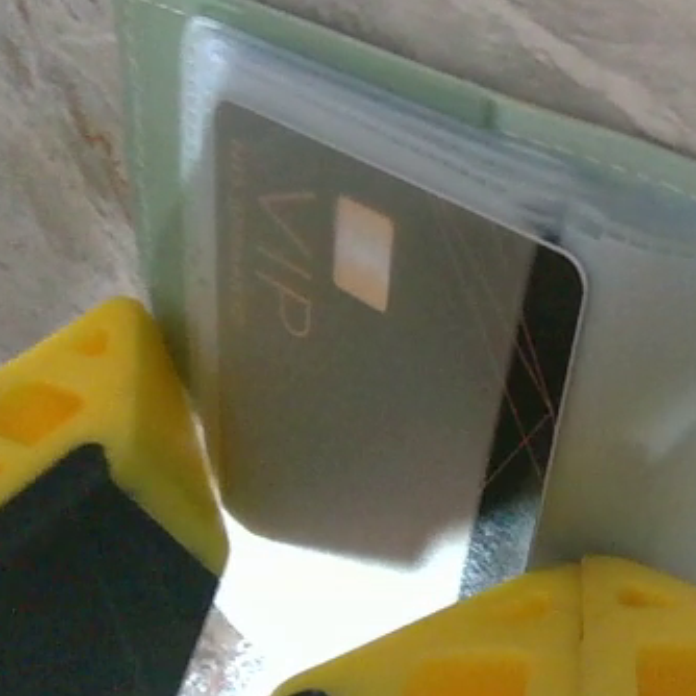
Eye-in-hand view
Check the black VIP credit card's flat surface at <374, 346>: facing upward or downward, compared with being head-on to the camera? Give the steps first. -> Normal (right, down, forward): (-0.68, 0.33, -0.65)
Result: down
